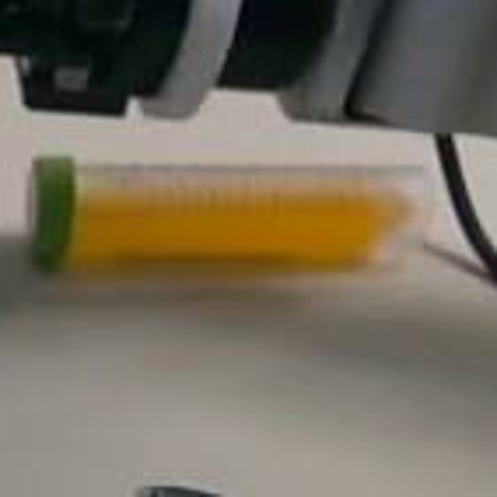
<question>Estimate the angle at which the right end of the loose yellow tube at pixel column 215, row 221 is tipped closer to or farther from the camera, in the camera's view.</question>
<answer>12° farther</answer>
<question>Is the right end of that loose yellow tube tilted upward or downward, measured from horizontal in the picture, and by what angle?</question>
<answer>0°</answer>
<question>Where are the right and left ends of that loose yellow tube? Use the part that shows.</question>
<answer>column 420, row 222 and column 30, row 221</answer>
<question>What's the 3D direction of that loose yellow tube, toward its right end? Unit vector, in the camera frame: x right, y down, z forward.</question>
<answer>x=0.97, y=0.03, z=0.23</answer>
